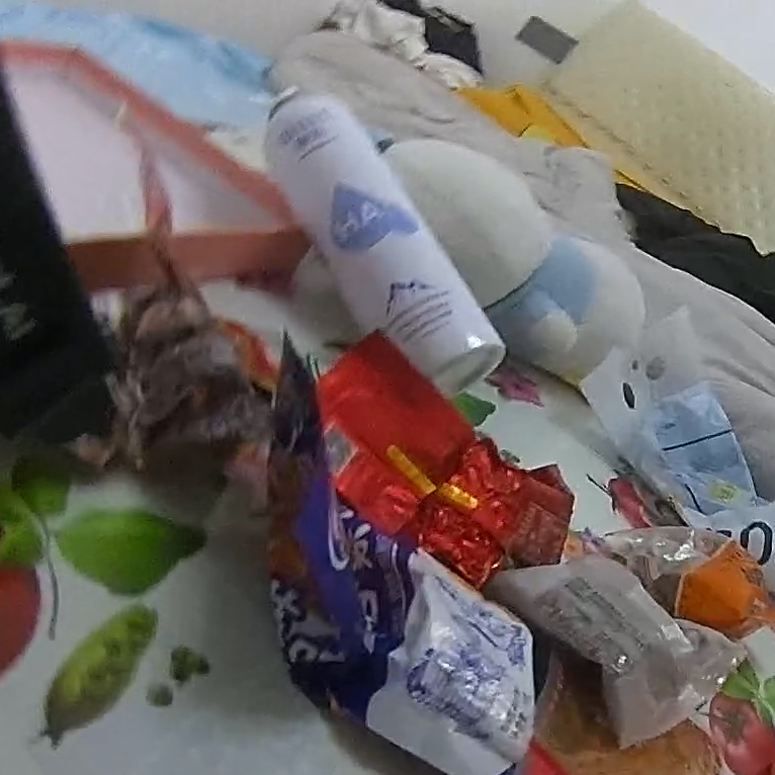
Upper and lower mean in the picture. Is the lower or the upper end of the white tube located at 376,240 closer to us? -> the lower end
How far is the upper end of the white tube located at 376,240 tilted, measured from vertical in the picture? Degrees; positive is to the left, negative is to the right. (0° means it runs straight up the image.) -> 33
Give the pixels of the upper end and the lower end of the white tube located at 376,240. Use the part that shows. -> 284,99 and 469,385
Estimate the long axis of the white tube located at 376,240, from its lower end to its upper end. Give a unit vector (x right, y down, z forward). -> x=-0.49, y=-0.80, z=0.35
